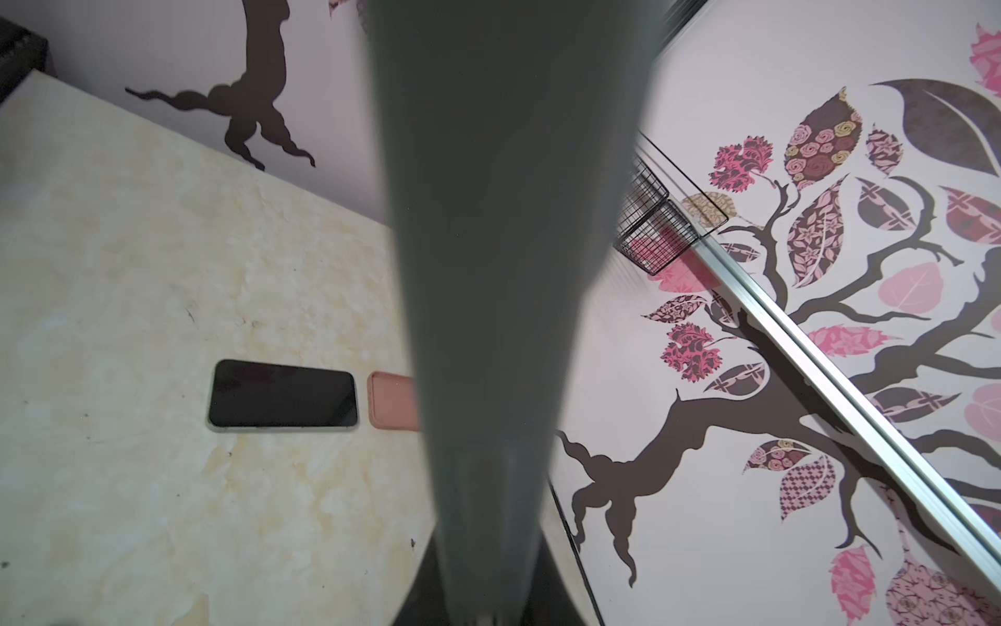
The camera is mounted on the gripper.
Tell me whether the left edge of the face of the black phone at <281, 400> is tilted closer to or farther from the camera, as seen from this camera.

closer

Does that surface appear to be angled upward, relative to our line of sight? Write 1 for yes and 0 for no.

1

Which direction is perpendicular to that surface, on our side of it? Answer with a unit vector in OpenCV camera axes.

(0.67, -0.60, -0.44)

